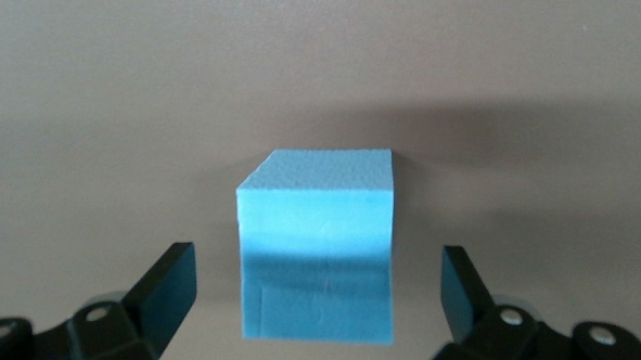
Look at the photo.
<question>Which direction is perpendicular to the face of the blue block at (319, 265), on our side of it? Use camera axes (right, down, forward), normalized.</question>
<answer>(-0.13, 0.22, -0.97)</answer>
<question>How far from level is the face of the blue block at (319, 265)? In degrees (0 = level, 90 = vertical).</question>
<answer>5°</answer>
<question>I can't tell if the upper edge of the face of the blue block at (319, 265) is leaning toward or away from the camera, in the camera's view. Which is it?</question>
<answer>toward</answer>
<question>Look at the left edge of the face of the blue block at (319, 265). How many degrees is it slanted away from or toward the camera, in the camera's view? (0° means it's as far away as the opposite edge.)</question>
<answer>8° away</answer>
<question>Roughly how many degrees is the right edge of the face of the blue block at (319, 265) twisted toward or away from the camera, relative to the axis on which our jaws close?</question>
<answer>4° toward</answer>
